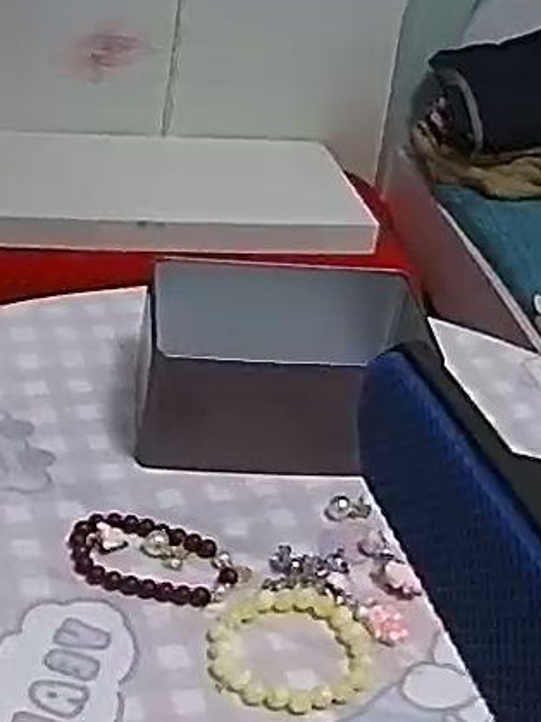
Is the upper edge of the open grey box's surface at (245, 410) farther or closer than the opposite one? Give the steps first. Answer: Normal (right, down, forward): (0.11, 0.57, -0.82)
Result: closer
